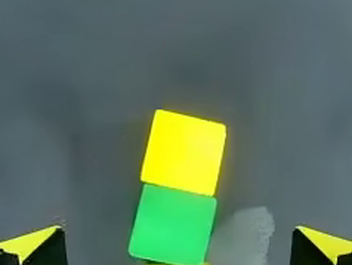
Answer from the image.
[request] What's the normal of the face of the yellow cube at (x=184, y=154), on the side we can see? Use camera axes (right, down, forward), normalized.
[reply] [0.09, -0.17, -0.98]
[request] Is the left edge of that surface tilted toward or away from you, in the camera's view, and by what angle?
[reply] 7 deg toward.
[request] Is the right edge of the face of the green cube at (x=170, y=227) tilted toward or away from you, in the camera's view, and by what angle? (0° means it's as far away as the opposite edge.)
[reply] 5 deg away.
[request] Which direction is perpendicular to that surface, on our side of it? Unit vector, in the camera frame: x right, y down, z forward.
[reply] [0.10, -0.17, -0.98]
